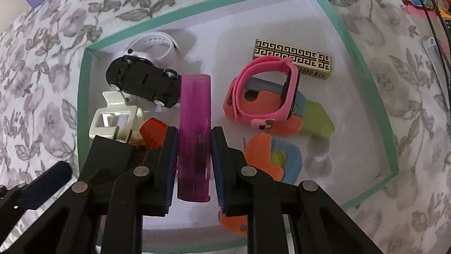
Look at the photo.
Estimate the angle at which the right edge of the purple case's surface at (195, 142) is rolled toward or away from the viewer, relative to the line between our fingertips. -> 5° toward
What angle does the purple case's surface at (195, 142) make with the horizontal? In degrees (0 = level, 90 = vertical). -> 12°
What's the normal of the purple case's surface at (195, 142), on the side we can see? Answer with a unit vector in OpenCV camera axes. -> [0.07, -0.06, -1.00]
